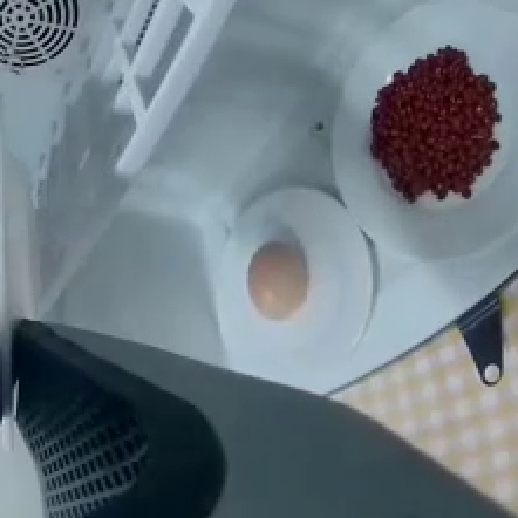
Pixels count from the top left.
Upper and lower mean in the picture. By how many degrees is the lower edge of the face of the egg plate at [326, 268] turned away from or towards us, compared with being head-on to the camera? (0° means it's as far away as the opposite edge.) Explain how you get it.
Normal (right, down, forward): (-0.67, -0.09, -0.74)
Result: Towards us by 4 degrees.
